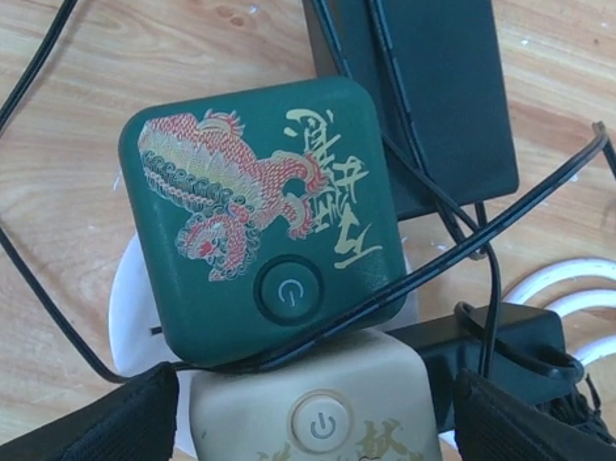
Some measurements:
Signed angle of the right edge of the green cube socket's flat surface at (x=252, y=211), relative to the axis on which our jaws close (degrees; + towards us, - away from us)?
-11

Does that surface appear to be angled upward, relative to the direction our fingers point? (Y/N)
Y

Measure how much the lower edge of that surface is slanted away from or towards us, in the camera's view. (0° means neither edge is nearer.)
Towards by 3°

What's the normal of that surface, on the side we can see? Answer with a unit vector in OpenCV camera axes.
x=0.18, y=-0.03, z=-0.98

